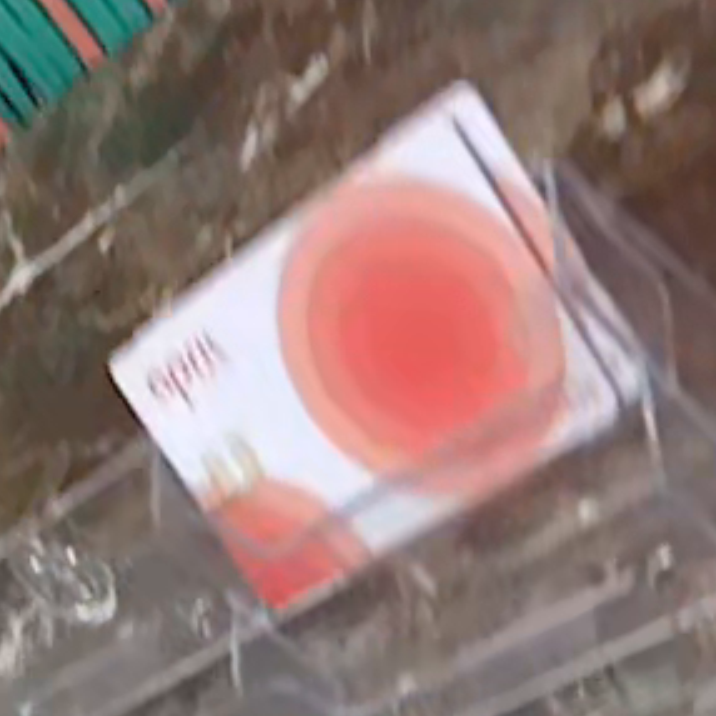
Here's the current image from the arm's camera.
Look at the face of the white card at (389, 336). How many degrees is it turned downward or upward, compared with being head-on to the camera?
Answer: Down by 19 degrees
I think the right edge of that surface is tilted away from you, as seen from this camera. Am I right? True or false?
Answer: False
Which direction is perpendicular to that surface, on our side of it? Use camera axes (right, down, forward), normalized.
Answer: x=-0.45, y=0.31, z=-0.84
